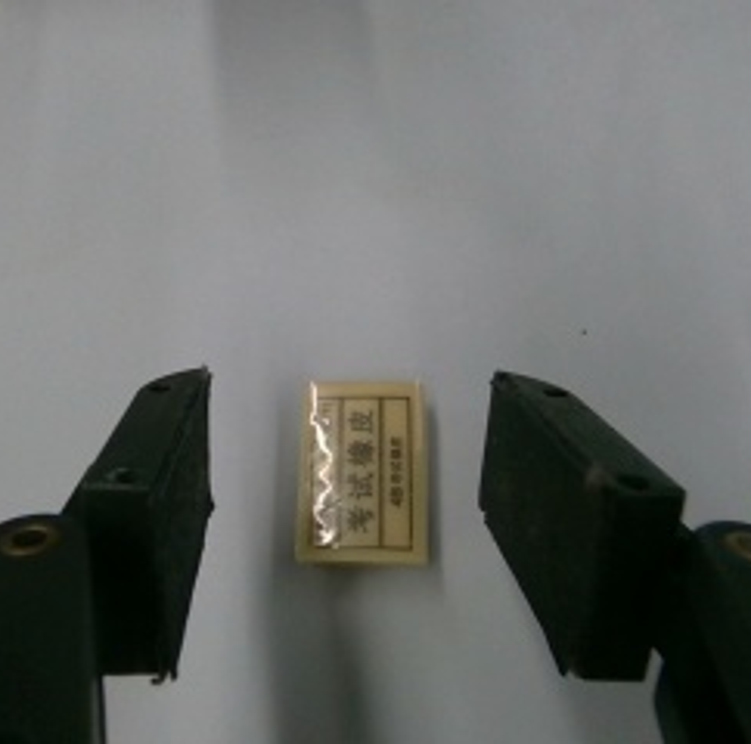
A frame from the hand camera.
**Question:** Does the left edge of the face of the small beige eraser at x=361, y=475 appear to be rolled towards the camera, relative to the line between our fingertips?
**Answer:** No.

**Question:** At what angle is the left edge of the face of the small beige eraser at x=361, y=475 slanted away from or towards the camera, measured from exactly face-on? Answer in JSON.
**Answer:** {"direction": "away", "degrees": 2}

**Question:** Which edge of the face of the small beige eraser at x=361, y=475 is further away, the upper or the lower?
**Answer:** Upper.

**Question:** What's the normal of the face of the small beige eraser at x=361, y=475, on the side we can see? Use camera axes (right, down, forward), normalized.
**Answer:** x=-0.02, y=-0.32, z=-0.95

